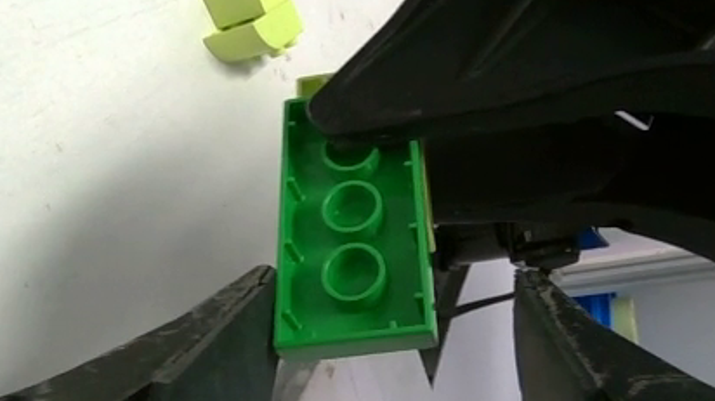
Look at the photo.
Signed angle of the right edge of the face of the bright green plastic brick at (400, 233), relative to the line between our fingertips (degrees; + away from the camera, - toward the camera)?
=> -3
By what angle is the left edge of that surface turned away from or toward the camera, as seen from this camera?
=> 5 deg away
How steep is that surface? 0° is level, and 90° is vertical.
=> 69 deg
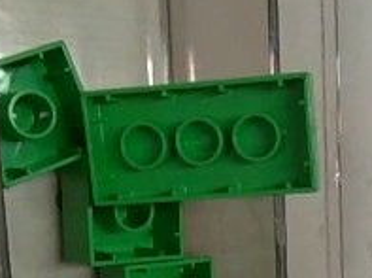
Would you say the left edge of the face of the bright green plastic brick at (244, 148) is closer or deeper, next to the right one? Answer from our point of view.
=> deeper
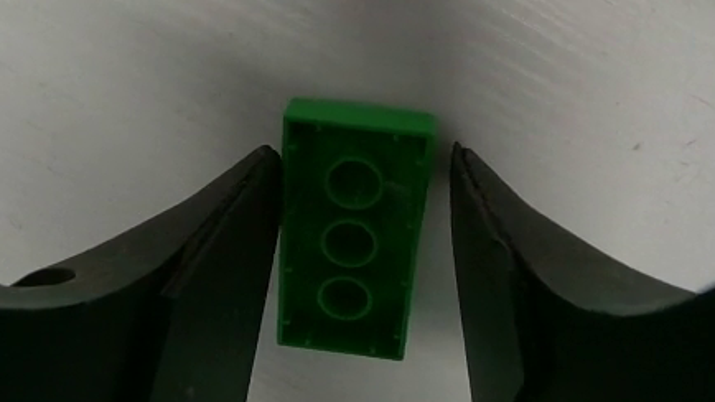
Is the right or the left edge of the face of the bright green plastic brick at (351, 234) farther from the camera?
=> left
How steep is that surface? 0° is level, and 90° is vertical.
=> 5 deg
